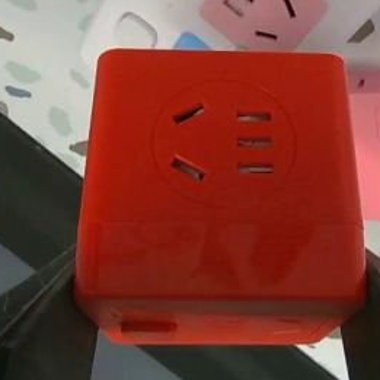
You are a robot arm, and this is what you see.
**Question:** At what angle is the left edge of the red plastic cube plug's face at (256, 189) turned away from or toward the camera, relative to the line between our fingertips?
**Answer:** 3 deg toward

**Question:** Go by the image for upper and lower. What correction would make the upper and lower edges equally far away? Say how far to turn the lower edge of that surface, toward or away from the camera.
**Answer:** turn it 24 deg away from the camera

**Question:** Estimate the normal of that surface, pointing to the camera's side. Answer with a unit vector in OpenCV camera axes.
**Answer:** [-0.01, -0.41, -0.91]

